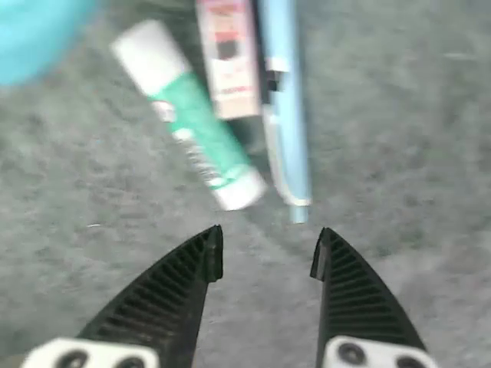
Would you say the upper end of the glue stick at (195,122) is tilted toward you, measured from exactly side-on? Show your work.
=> Ends: upper (132,25); lower (249,206)
Axis, lower to upper (right, down, forward): (-0.50, -0.79, -0.35)
Result: yep
